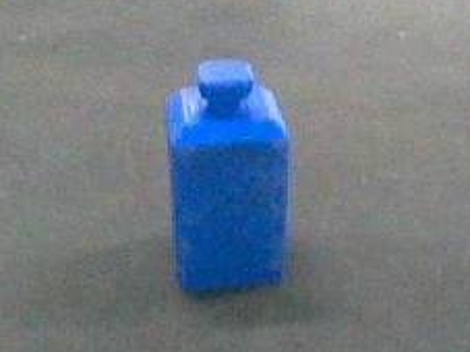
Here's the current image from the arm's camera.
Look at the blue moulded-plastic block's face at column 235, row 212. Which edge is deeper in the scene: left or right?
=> right
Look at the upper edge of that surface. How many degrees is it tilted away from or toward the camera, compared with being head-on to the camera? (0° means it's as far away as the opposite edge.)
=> 31° toward
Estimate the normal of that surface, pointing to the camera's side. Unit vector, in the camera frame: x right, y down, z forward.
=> [0.14, 0.48, -0.87]
